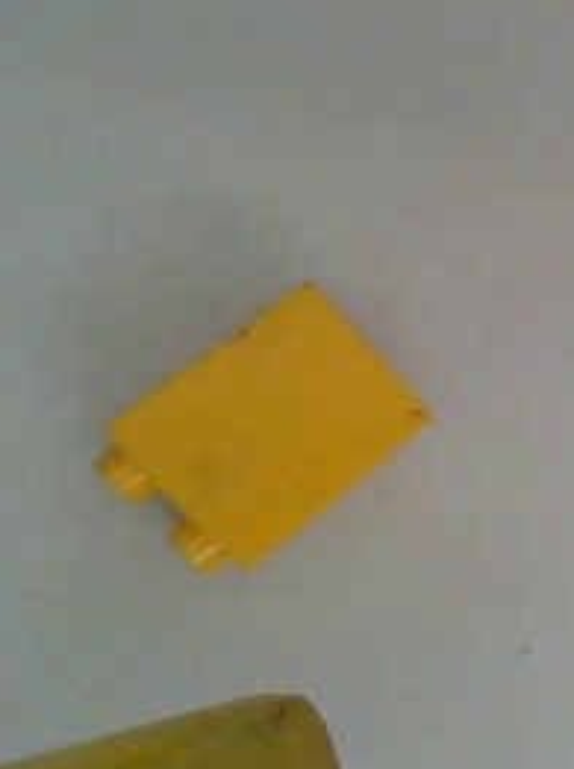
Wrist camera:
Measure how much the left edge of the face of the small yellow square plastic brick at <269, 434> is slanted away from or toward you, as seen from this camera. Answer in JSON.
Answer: {"direction": "toward", "degrees": 2}
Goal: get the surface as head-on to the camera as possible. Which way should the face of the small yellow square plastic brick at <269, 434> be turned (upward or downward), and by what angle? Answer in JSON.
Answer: {"turn": "down", "degrees": 1}
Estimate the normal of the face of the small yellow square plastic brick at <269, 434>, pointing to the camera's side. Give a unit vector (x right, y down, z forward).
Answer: x=0.04, y=-0.05, z=-1.00
